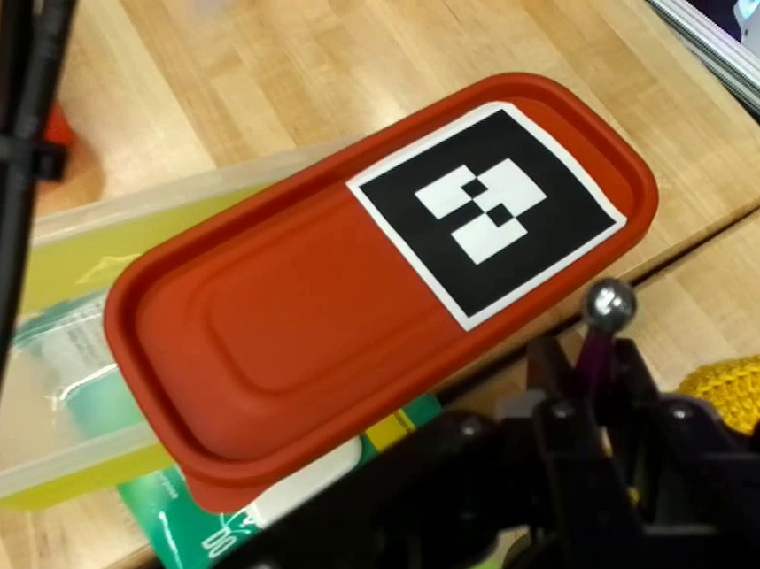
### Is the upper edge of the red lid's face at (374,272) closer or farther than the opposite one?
Farther

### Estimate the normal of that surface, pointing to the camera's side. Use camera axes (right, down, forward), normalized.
x=-0.08, y=-0.52, z=-0.85

